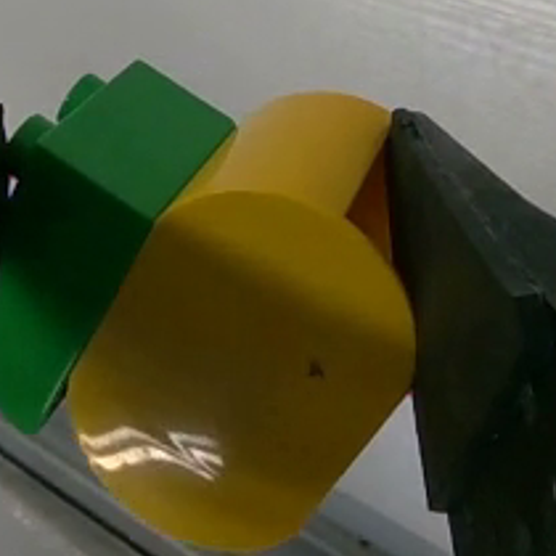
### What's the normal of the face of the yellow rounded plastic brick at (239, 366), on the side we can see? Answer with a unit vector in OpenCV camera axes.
[-0.29, 0.51, -0.81]

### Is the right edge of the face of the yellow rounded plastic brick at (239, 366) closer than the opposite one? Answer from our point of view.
Yep

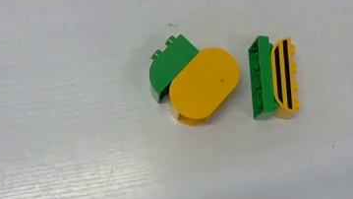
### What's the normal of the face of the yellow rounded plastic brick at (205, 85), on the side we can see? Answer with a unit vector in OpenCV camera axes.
[0.06, -0.23, -0.97]

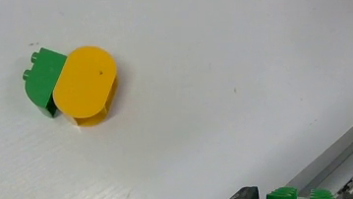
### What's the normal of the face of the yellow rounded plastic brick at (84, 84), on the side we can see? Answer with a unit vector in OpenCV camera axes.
[0.10, -0.29, -0.95]

